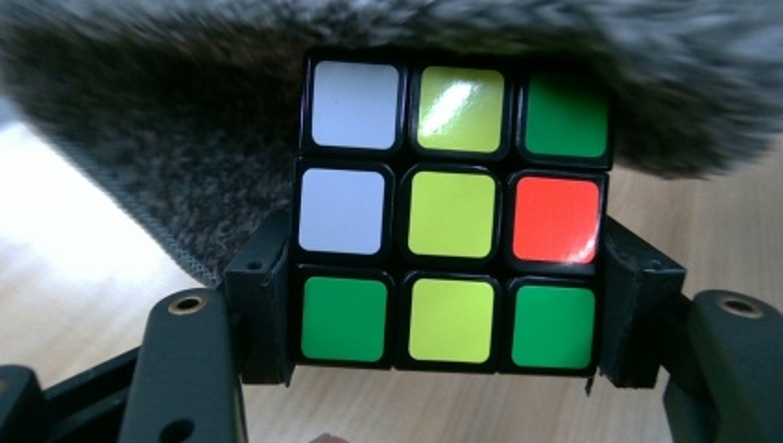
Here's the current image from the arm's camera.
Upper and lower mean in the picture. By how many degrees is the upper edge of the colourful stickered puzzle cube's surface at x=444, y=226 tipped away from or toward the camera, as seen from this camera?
toward by 3°
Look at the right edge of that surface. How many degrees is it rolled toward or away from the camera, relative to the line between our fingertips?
toward by 2°
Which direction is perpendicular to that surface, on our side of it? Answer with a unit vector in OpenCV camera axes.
x=-0.03, y=0.05, z=-1.00
